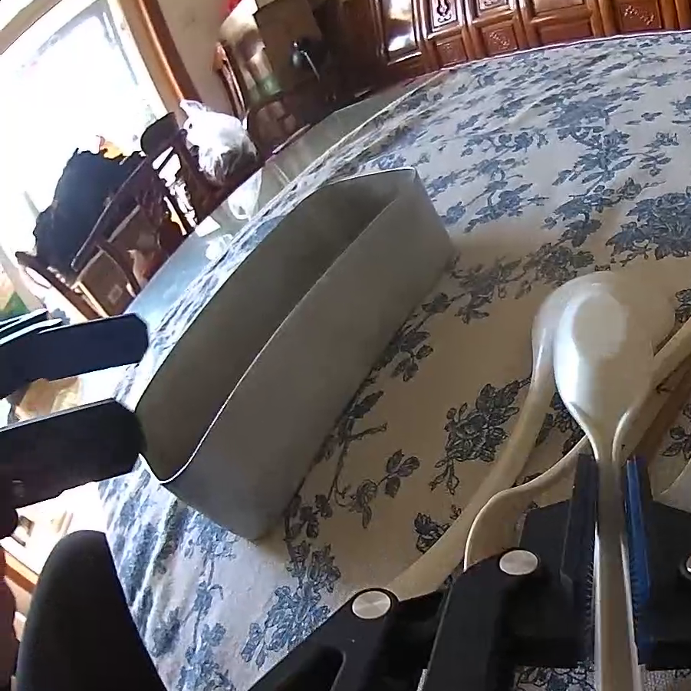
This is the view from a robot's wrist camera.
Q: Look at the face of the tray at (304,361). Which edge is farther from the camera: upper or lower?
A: lower
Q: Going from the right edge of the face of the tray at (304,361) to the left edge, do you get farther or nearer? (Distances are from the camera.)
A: nearer
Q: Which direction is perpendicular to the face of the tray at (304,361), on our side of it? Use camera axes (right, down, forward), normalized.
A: (0.60, 0.14, -0.79)
